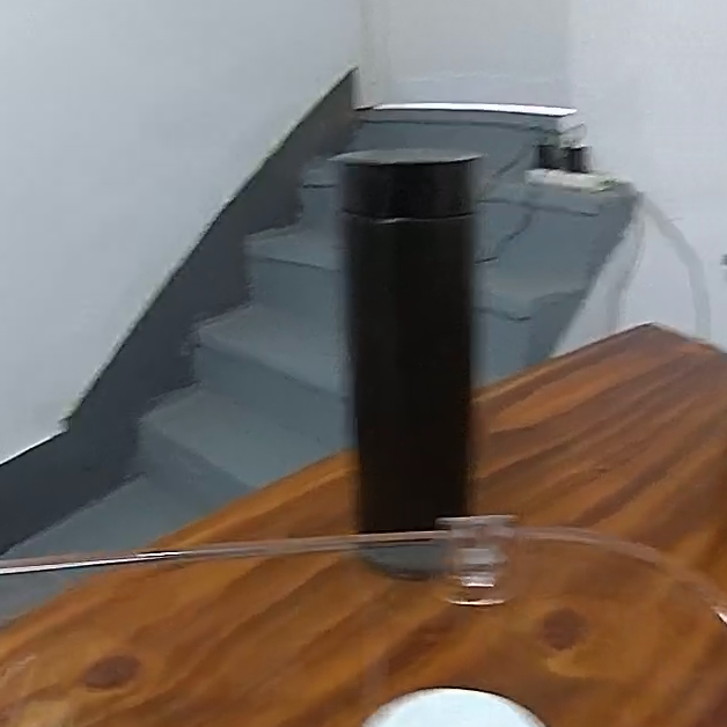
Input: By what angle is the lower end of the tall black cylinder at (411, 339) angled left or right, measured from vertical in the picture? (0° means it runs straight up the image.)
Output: 1° right
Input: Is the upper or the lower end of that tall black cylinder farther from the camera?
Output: Lower
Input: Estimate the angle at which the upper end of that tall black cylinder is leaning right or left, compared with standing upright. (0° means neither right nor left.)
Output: 0°
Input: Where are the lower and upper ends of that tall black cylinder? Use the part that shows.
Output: (412, 532) and (407, 149)
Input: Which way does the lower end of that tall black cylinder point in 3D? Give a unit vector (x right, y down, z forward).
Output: [0.04, 0.93, 0.36]
